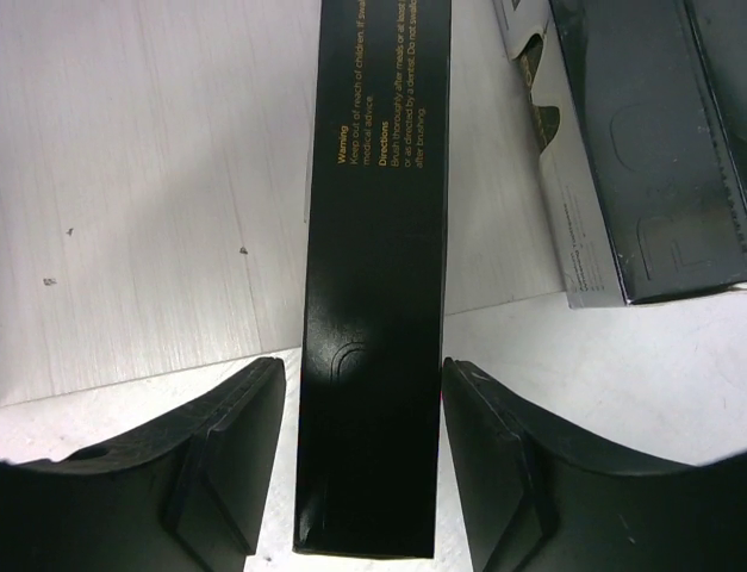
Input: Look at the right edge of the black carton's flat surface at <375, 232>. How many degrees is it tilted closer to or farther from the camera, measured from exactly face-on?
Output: farther from the camera by 3°
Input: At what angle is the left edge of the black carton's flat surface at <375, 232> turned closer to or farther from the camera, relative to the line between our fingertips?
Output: closer to the camera by 1°
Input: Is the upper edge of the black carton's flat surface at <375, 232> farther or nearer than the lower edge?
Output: farther
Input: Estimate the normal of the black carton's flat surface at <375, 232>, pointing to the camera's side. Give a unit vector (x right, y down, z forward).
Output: x=0.05, y=-0.08, z=-1.00
